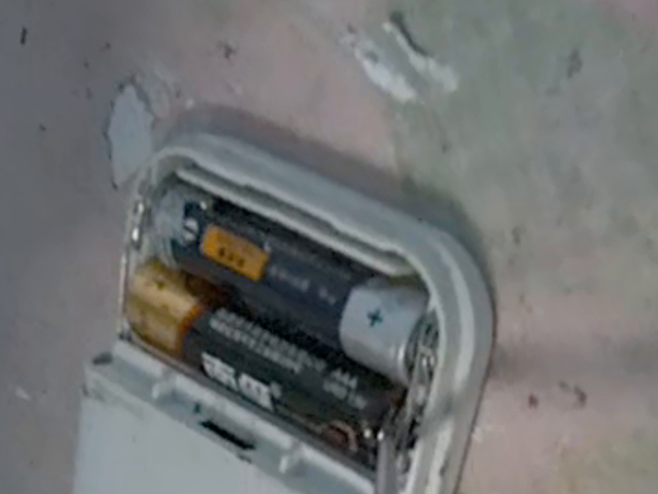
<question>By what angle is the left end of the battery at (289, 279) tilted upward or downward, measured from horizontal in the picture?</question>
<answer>Up by 27°.</answer>
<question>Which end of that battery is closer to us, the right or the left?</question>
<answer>Right.</answer>
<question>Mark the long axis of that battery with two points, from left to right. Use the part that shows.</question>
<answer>(151, 208) and (422, 346)</answer>
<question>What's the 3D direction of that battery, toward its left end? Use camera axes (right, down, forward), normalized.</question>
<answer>x=-0.73, y=-0.32, z=0.60</answer>
